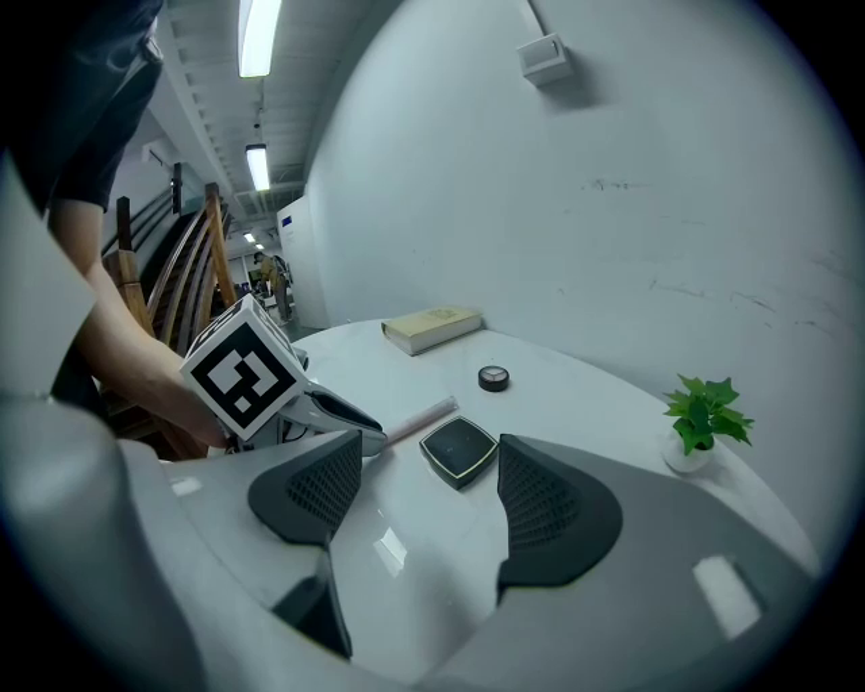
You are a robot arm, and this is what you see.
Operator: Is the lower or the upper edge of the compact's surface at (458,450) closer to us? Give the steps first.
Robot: Normal (right, down, forward): [-0.09, -0.90, -0.43]
Result: The lower edge.
